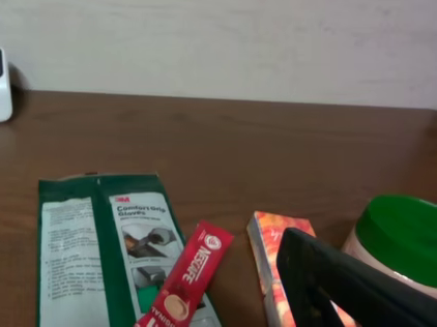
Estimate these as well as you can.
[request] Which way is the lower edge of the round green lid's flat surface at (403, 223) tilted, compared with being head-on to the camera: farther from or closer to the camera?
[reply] Closer to the camera.
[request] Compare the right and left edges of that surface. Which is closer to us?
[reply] The left edge.
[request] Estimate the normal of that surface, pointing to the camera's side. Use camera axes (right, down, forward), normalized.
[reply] (0.11, -0.80, -0.59)
